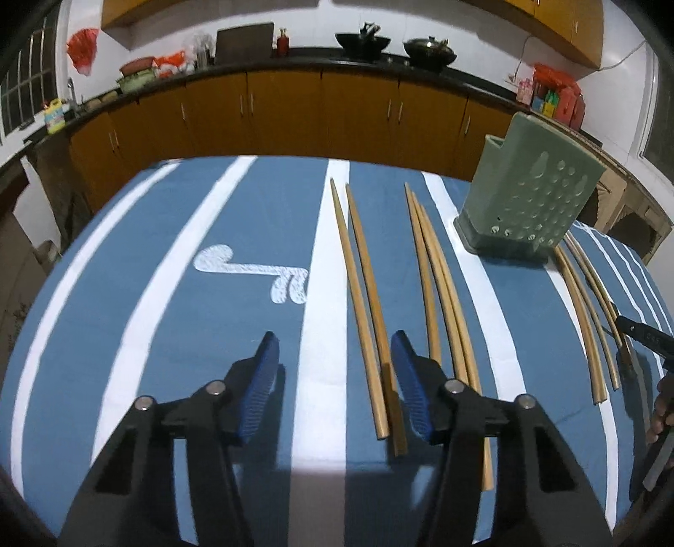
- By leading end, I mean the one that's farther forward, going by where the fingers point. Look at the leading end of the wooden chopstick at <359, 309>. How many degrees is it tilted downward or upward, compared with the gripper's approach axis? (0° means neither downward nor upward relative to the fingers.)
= 32° up
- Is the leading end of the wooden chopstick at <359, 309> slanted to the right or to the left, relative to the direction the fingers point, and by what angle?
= 7° left
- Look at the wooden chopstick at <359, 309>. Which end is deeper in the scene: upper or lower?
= upper
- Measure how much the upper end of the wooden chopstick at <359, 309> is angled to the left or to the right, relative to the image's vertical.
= 12° left
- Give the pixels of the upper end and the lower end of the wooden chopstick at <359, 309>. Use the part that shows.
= <331, 178> and <384, 438>
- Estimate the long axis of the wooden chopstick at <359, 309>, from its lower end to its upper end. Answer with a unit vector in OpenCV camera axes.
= (-0.12, -0.73, 0.67)
